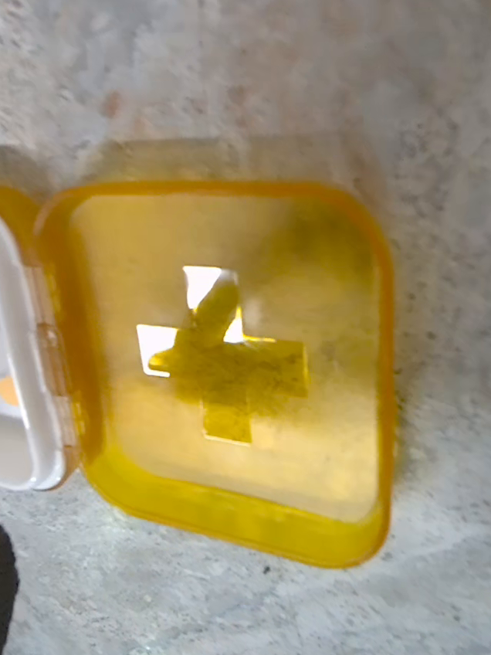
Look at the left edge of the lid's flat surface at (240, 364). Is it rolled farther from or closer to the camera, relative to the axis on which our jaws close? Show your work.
Normal (right, down, forward): (-0.38, 0.44, -0.82)
Line between the fingertips: (1.00, 0.01, -0.01)
Result: Farther from the camera.
